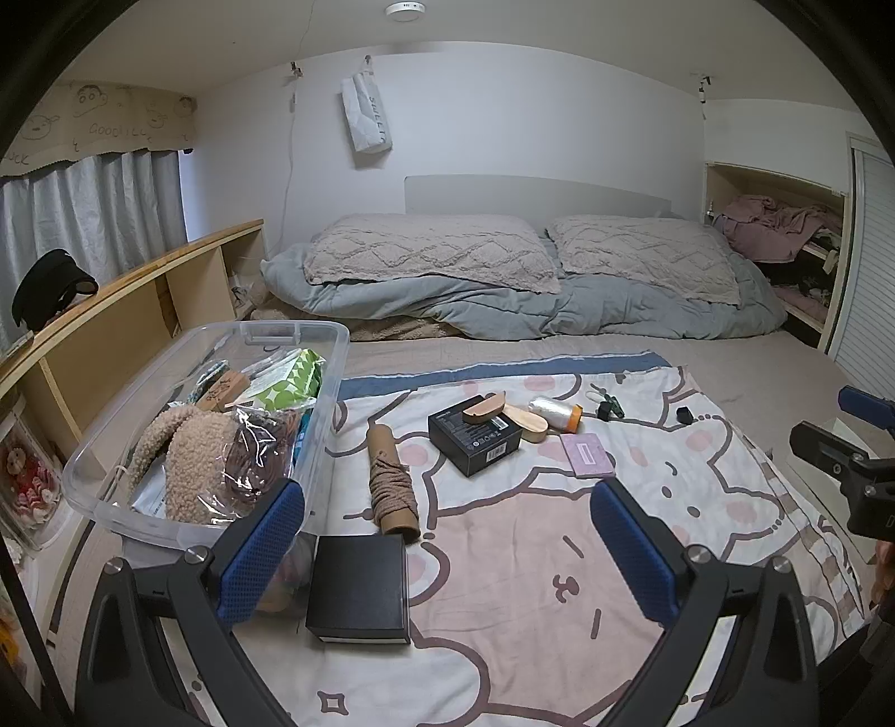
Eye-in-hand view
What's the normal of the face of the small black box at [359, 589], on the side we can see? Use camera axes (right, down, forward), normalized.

x=-0.03, y=-0.89, z=-0.45

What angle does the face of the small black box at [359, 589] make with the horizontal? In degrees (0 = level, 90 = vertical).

1 degree

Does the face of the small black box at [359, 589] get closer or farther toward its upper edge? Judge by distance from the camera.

Farther

